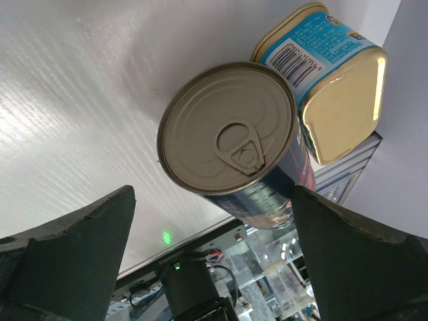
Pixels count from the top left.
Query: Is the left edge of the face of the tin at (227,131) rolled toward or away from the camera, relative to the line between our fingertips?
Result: away from the camera
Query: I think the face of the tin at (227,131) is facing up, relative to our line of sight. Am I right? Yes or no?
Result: yes
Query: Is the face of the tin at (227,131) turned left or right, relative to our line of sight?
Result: left
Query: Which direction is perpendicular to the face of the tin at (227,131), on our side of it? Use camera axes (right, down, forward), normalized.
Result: (-0.40, -0.37, -0.84)
